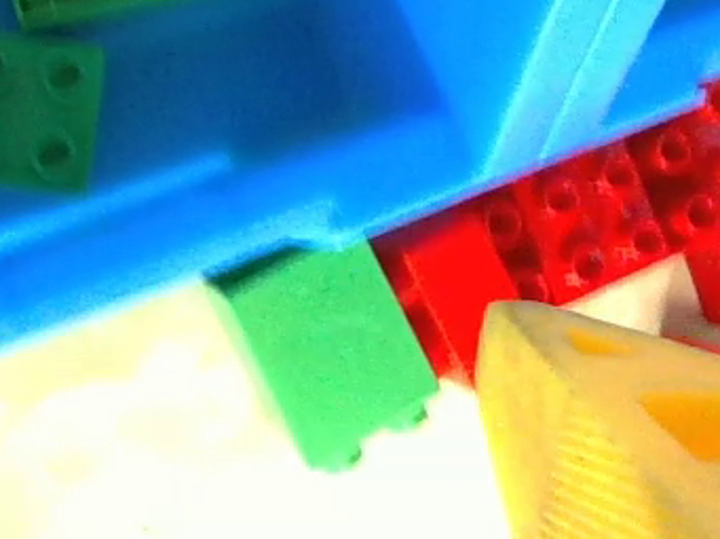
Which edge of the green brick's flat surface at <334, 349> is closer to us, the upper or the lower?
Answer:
the upper edge
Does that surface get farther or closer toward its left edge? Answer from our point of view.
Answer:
closer
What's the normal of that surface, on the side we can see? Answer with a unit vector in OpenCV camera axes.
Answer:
(0.33, 0.08, -0.94)
